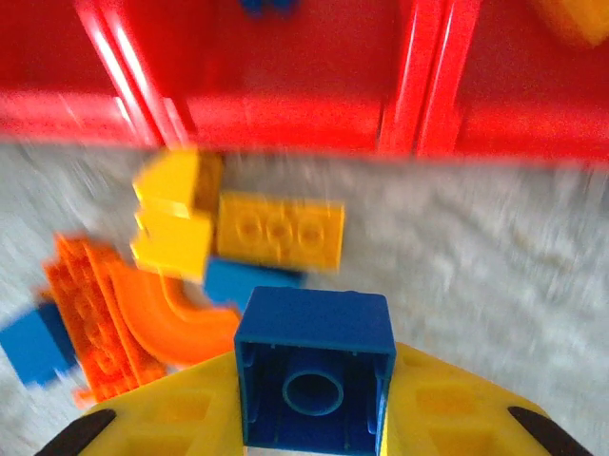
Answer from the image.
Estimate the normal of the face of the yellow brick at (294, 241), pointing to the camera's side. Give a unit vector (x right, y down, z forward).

[-0.17, 0.01, -0.98]

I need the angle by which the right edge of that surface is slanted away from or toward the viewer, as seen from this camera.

toward by 11°

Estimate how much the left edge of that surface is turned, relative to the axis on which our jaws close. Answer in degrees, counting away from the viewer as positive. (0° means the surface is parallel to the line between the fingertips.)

9

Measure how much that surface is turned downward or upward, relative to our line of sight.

down by 3°

